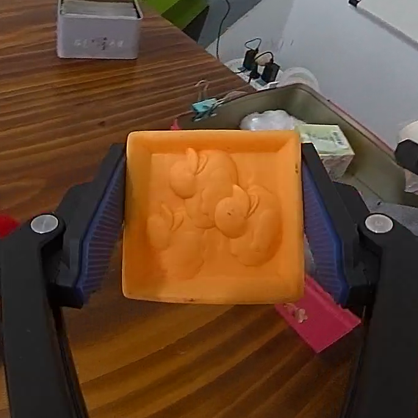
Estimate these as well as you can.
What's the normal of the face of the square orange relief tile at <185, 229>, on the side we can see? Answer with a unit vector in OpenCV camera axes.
(-0.11, 0.14, -0.98)
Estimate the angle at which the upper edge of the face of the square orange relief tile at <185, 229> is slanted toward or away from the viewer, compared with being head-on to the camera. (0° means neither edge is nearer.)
11 degrees toward
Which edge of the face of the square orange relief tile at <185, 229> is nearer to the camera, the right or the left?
right
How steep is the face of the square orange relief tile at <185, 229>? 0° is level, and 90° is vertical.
49 degrees
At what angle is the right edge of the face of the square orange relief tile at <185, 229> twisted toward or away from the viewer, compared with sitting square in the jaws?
7 degrees toward
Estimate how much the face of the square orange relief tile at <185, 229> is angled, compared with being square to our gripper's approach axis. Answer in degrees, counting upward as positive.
31
